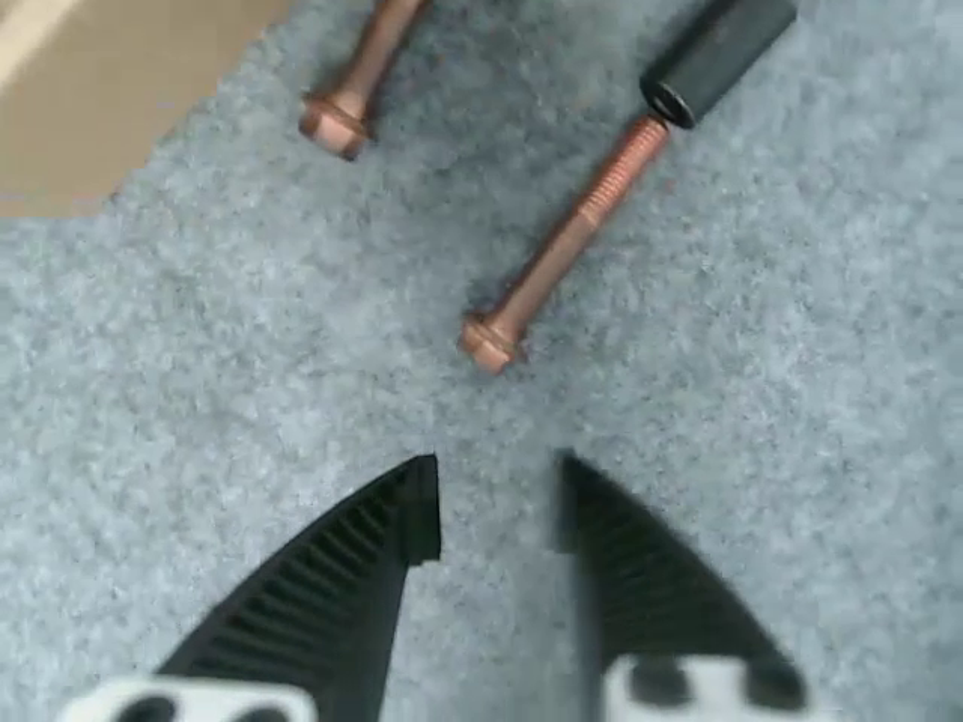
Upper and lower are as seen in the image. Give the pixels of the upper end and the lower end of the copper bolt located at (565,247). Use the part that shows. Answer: (661,119) and (477,363)
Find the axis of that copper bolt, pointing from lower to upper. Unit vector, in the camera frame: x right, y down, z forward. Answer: (0.60, -0.80, -0.09)
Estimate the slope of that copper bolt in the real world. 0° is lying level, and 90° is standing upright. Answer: 6°.
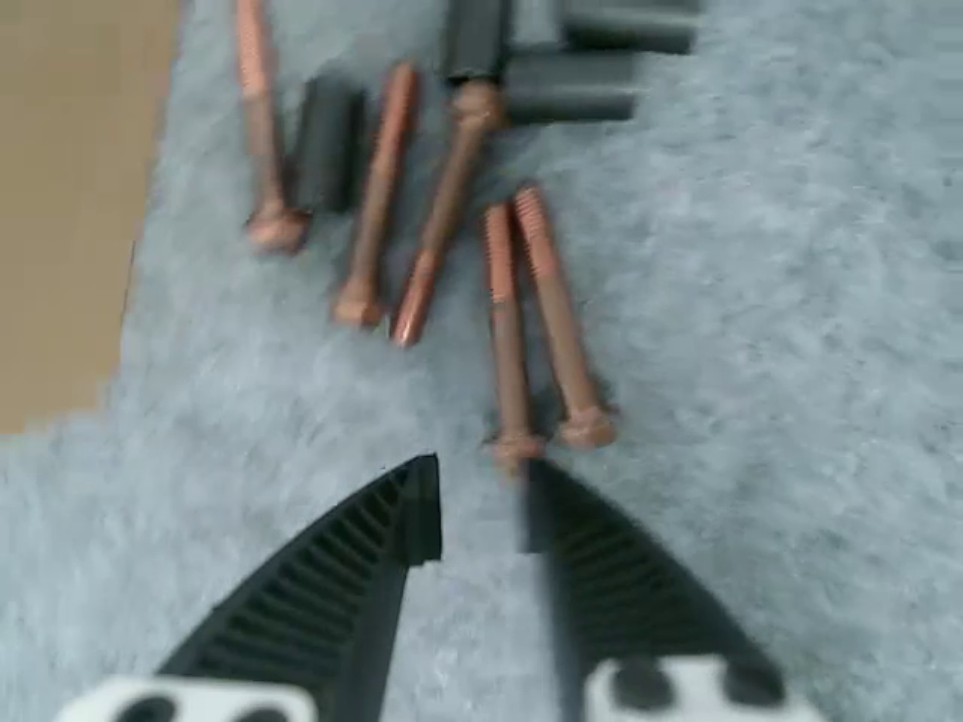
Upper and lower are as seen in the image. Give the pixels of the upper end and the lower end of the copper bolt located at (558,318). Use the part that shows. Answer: (525,187) and (591,448)
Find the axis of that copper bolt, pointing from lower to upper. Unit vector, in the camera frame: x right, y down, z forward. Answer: (-0.24, -0.97, 0.05)
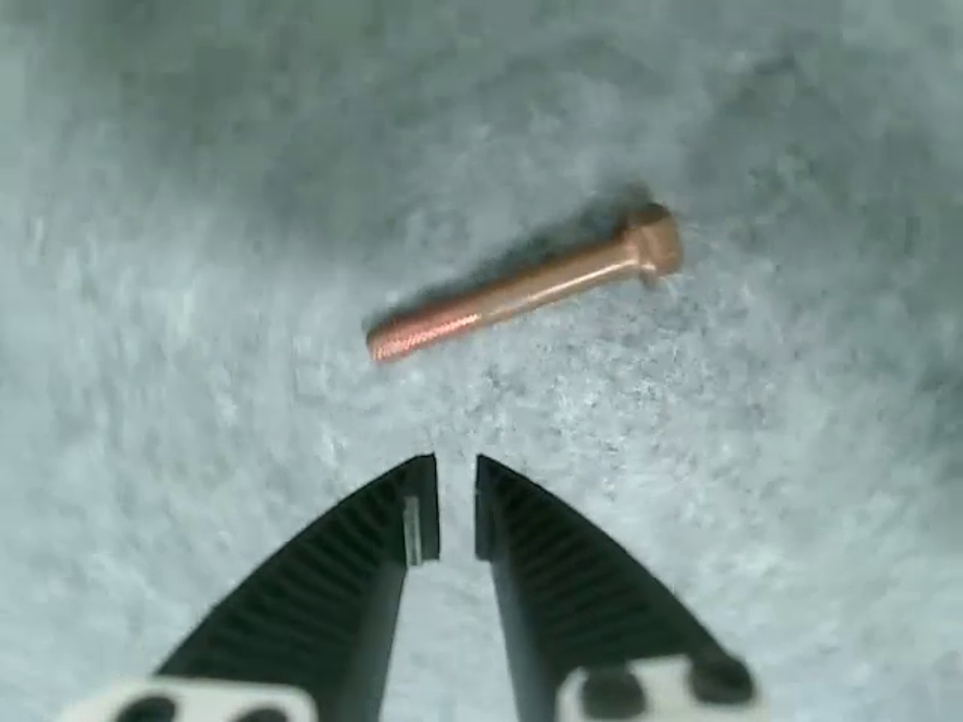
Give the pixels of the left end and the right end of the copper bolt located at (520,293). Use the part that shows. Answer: (368,347) and (680,236)
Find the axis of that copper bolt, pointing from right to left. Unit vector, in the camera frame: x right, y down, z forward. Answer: (-0.94, 0.33, 0.07)
